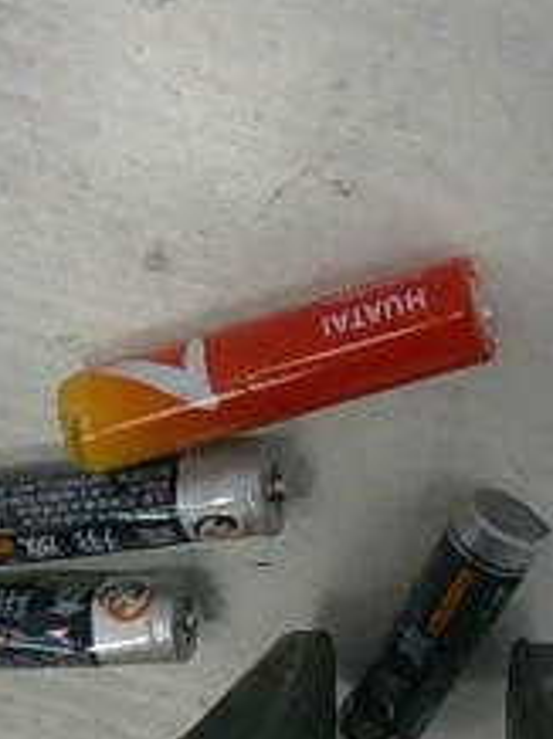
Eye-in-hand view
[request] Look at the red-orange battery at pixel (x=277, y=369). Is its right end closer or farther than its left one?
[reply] closer
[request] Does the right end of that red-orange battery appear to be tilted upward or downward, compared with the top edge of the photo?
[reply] upward
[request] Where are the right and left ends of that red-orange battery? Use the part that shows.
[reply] (x=487, y=307) and (x=63, y=433)
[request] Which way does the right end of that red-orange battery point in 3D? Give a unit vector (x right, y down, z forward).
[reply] x=0.92, y=-0.28, z=-0.29
